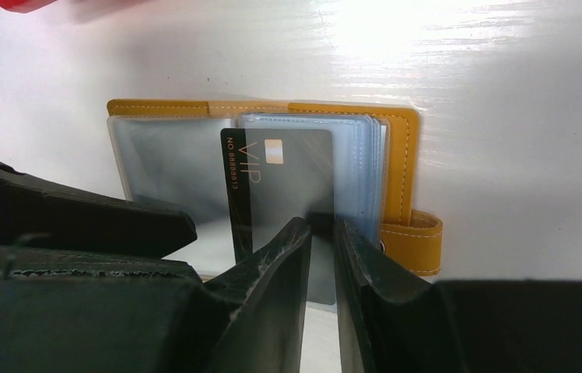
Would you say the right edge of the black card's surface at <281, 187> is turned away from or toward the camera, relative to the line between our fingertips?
Toward.
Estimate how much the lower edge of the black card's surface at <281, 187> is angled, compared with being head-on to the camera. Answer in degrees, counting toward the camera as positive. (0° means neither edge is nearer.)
-20
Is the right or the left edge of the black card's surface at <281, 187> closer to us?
Right.
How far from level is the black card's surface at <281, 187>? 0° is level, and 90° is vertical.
4°.
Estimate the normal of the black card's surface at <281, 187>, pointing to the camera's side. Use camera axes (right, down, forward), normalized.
x=-0.44, y=0.29, z=-0.85
